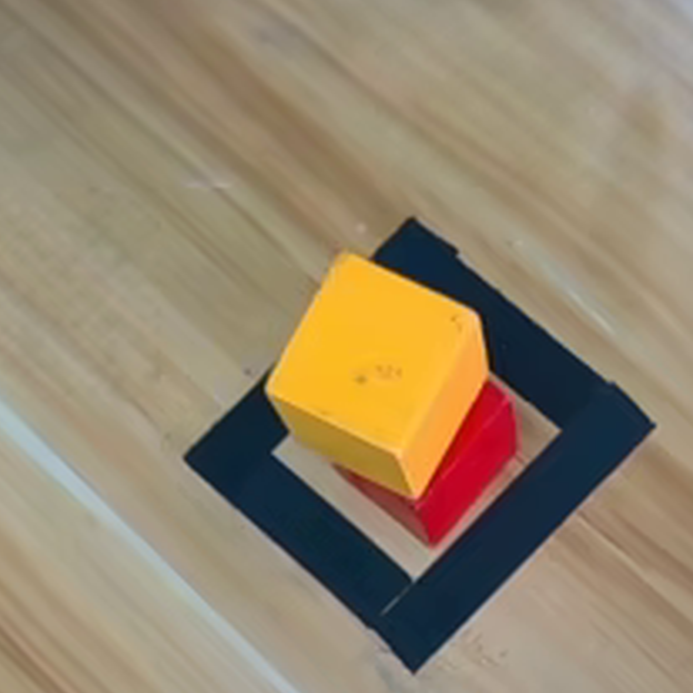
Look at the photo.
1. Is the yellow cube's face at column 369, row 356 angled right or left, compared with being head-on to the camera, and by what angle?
Left by 14 deg
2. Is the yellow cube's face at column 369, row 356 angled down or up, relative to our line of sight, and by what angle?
Up by 24 deg
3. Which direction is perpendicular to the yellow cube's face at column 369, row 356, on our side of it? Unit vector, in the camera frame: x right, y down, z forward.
[-0.23, -0.40, -0.89]
